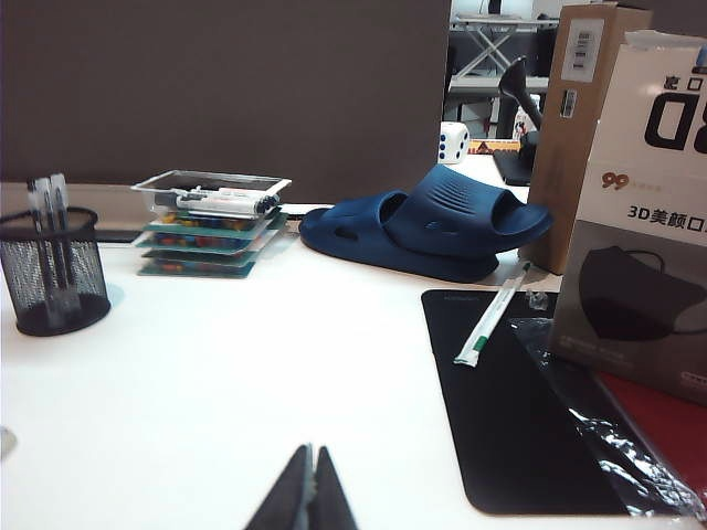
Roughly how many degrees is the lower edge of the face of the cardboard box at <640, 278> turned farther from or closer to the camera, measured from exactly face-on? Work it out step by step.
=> Normal (right, down, forward): [-0.61, 0.33, -0.72]
Result: Farther by 21 degrees.
